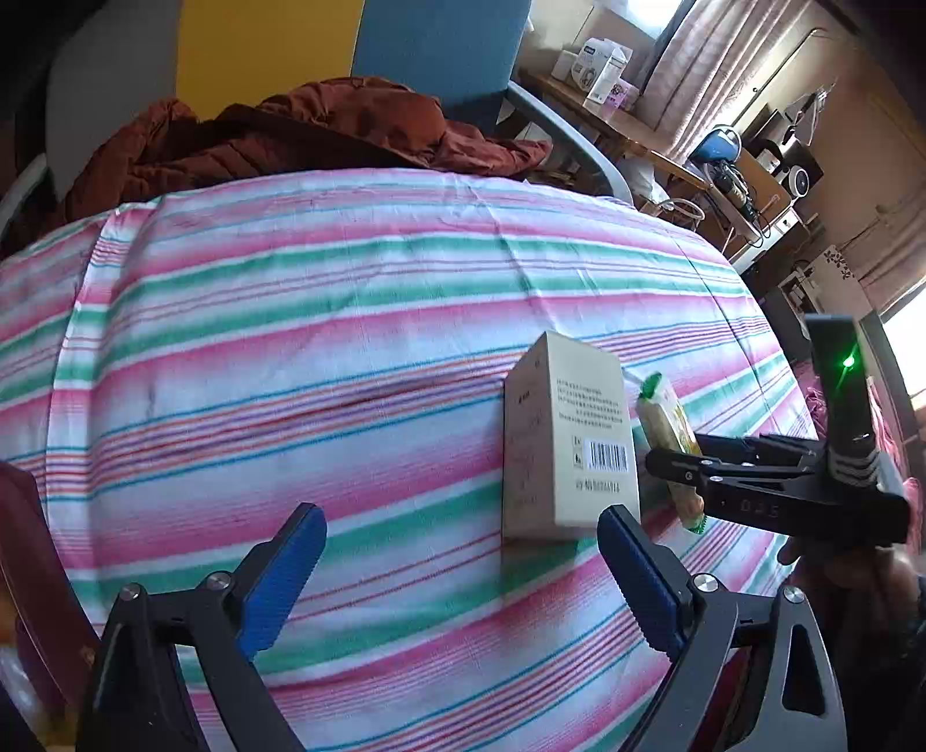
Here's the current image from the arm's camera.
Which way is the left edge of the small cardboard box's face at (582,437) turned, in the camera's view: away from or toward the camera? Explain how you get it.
Normal (right, down, forward): (0.32, -0.44, -0.84)
Result: Toward the camera.
